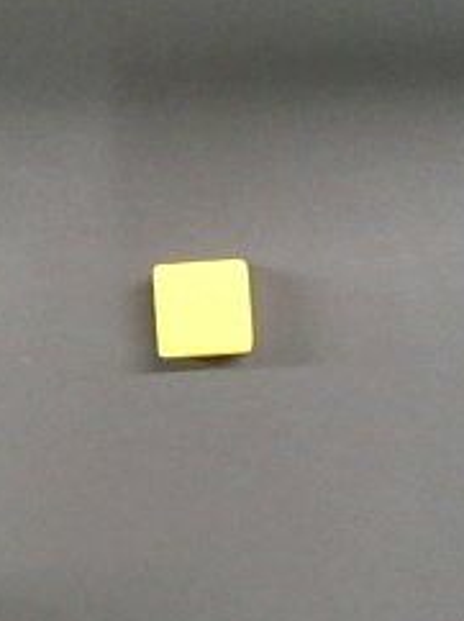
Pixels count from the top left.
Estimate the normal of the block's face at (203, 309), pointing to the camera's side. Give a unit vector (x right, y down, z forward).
(0.00, -0.05, -1.00)
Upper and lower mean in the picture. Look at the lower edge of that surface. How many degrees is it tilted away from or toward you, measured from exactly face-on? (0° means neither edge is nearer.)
3° toward
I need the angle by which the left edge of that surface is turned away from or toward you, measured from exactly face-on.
2° away
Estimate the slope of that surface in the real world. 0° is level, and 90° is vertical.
3°
